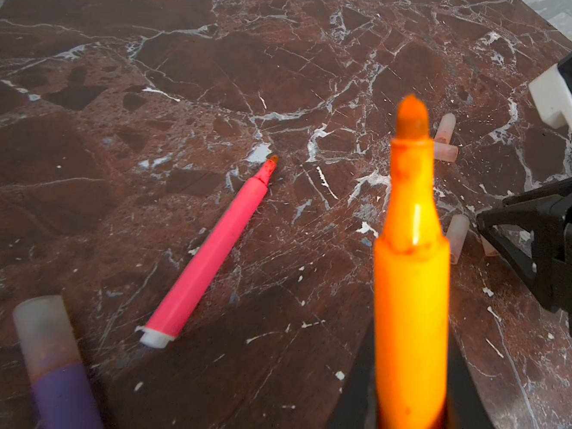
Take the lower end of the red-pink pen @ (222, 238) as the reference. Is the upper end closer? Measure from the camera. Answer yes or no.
no
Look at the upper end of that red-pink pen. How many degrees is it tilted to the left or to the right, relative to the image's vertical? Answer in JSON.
{"direction": "right", "degrees": 33}
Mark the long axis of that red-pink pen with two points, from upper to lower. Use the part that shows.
(275, 155) and (151, 347)
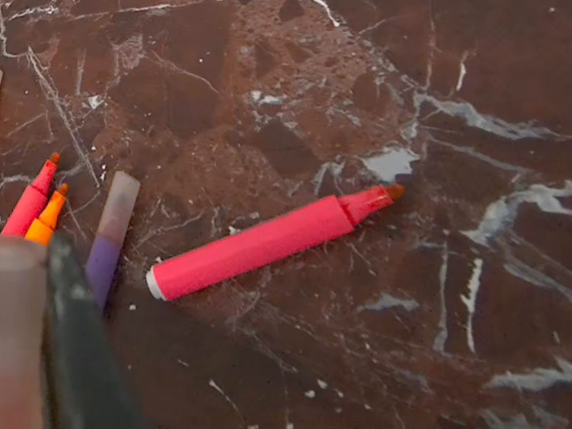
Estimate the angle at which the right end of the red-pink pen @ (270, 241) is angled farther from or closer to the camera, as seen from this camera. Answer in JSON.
{"direction": "closer", "degrees": 8}
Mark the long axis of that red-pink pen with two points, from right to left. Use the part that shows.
(403, 188) and (149, 289)
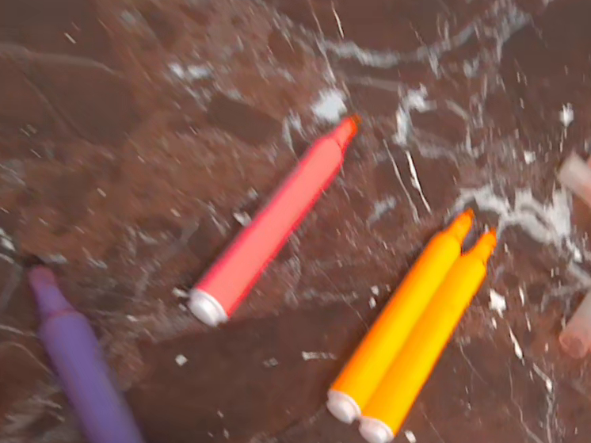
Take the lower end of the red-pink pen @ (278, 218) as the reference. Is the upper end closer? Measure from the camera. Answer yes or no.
no
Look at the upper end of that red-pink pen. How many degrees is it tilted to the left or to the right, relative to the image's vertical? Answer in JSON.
{"direction": "right", "degrees": 38}
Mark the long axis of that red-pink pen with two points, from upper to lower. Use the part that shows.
(357, 116) and (200, 320)
